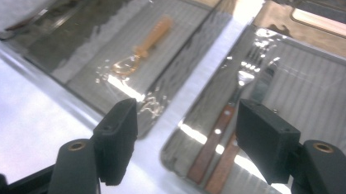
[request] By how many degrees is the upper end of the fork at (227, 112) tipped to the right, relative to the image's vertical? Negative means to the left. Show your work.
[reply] Ends: upper (264, 40); lower (192, 180)
Result: 27
